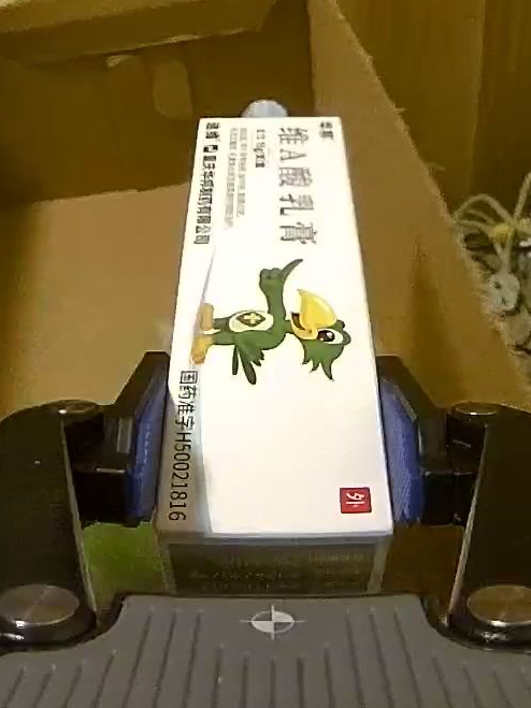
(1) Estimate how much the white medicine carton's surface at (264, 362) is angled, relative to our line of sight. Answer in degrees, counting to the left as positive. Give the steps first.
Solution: Normal (right, down, forward): (-0.02, -0.66, -0.75)
Result: 1
